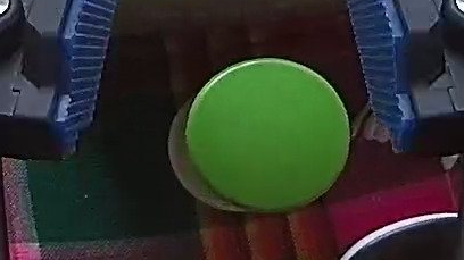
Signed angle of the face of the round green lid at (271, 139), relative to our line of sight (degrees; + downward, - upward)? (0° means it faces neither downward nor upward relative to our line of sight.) -6
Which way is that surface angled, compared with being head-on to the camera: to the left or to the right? Right.
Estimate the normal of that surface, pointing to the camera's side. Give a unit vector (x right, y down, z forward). [0.20, -0.12, -0.97]
